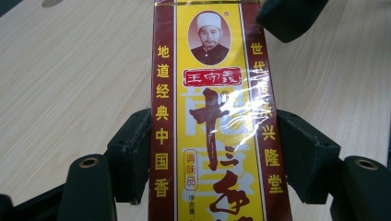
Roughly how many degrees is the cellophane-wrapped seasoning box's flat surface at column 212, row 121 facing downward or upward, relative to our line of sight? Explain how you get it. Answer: Normal (right, down, forward): x=-0.02, y=-0.29, z=-0.96
Result: 14° up.
